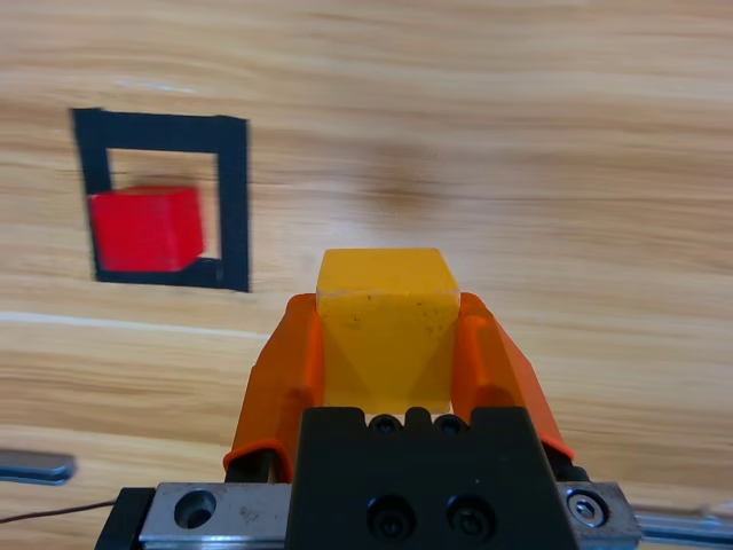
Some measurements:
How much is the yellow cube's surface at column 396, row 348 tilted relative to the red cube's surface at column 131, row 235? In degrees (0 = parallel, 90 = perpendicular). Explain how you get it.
Normal (right, down, forward): x=-0.02, y=0.39, z=-0.92
Other normal: x=-0.04, y=0.32, z=-0.95
Result: 4 degrees
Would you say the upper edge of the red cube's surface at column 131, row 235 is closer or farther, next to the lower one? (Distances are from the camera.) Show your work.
Normal (right, down, forward): x=-0.04, y=0.32, z=-0.95
Result: closer
